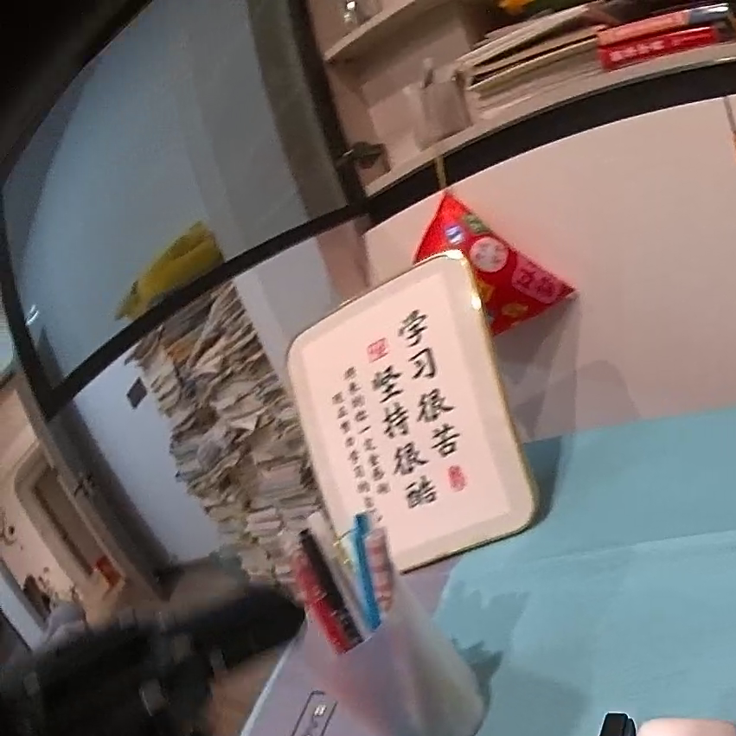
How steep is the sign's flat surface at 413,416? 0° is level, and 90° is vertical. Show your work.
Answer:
Normal (right, down, forward): [-0.53, -0.07, -0.85]
Up: [-0.48, -0.87, -0.13]
Result: 65°
